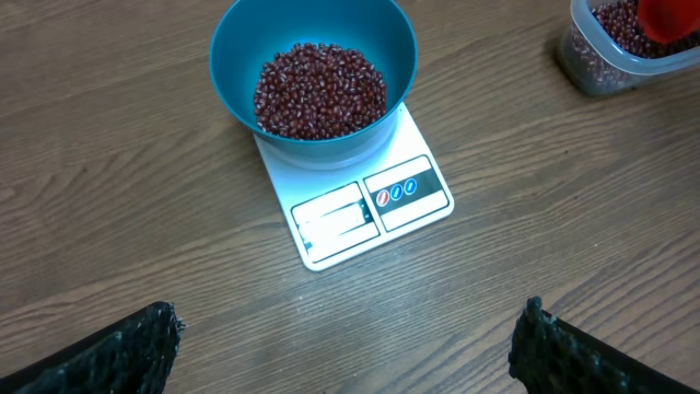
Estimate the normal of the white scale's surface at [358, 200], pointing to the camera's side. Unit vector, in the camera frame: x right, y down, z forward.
[0.06, -0.22, -0.97]
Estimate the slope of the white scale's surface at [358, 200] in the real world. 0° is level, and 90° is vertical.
6 degrees.
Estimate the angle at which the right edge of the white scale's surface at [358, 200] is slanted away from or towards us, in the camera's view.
5 degrees away.
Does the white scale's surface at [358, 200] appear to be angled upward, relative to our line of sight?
Yep.
